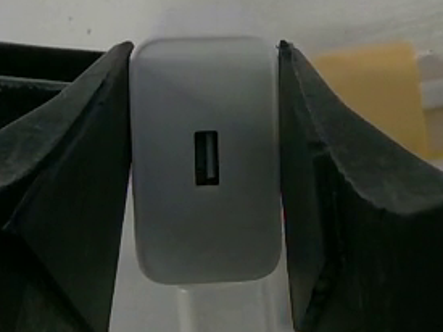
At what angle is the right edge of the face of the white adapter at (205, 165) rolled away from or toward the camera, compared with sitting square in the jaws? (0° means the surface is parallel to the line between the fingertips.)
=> 2° away
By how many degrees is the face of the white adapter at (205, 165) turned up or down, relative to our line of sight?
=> 19° down
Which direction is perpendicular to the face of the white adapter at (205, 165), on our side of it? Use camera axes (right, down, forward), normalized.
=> (0.01, 0.33, -0.94)
